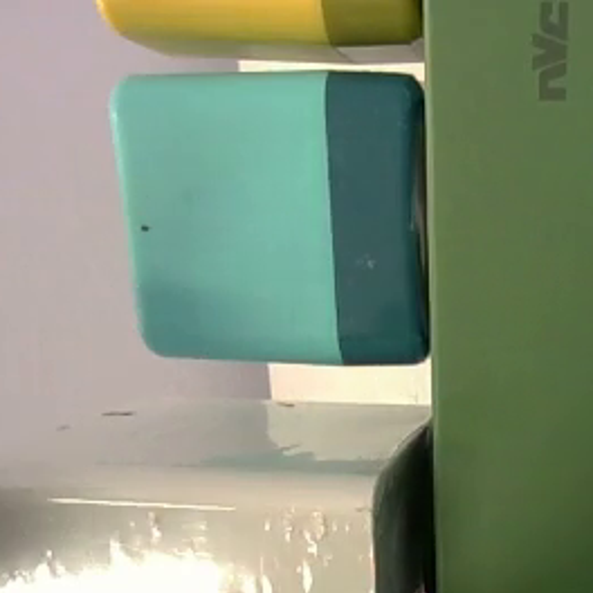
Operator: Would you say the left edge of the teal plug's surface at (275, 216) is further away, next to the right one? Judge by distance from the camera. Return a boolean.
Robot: true
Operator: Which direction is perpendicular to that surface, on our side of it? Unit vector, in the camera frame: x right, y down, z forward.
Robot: x=-0.39, y=0.02, z=-0.92
